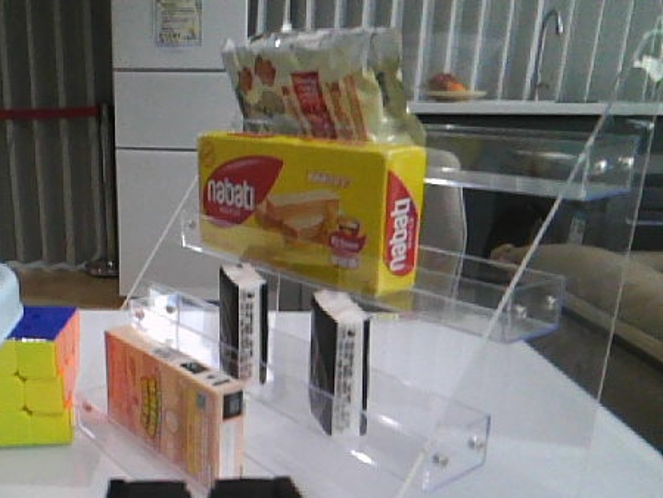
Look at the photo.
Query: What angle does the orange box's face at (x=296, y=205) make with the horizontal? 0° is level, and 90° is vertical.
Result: 89 degrees.
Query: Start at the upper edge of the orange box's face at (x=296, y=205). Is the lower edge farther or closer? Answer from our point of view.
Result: Farther.
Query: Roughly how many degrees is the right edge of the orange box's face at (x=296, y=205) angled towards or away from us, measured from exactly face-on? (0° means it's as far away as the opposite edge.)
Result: Towards by 48 degrees.
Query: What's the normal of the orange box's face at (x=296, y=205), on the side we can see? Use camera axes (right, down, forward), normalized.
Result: (-0.71, 0.14, -0.70)
